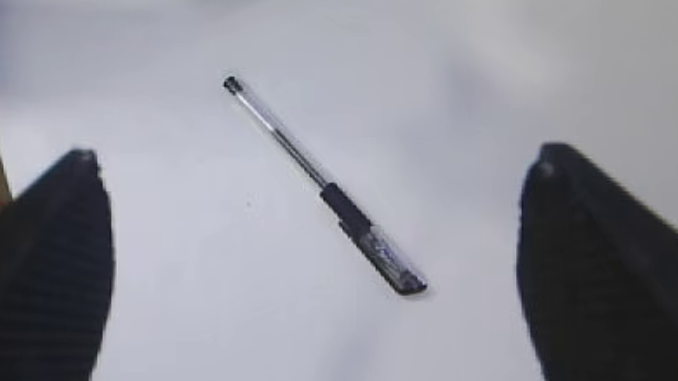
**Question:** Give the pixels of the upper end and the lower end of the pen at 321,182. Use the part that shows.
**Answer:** 229,77 and 419,294

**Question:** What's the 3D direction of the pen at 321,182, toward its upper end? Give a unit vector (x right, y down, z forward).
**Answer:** (-0.64, -0.70, 0.31)

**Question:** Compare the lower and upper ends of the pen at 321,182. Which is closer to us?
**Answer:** The lower end

